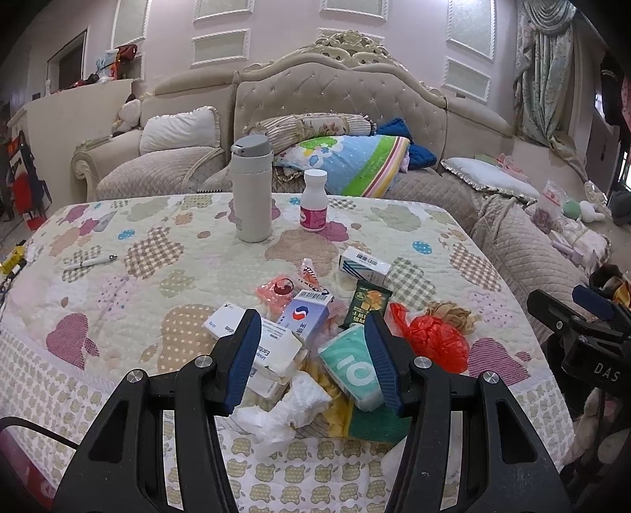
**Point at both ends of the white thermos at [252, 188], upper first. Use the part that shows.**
[250, 135] and [255, 242]

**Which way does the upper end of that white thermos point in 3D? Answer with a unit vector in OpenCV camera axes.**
[0.08, -0.76, -0.64]

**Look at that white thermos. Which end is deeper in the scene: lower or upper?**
The lower end.

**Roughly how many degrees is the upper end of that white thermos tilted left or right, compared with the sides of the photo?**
Left by 3 degrees.

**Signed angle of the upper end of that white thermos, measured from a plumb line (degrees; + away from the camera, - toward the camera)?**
-1

